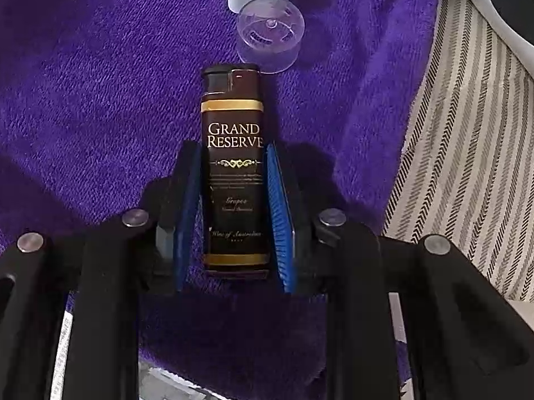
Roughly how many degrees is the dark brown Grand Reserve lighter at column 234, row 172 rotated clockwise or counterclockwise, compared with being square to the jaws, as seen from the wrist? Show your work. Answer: Ends: upper column 230, row 64; lower column 238, row 279
Axis, lower to upper (right, down, forward): [-0.06, -1.00, 0.04]
Fingers: [-0.08, -0.60, 0.79]
Result: counterclockwise by 3°
